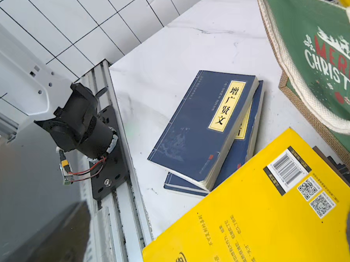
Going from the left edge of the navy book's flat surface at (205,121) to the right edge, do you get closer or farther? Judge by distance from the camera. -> closer
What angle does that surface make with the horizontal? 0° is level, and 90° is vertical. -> 4°
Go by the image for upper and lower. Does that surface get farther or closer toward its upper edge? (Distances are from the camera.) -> farther
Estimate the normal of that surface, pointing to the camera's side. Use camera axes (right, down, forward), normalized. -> [-0.53, -0.52, -0.67]
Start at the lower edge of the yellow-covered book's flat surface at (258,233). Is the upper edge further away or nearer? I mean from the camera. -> further away
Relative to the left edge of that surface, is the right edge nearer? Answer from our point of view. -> yes
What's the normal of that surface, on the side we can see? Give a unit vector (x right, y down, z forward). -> [-0.52, -0.54, -0.66]
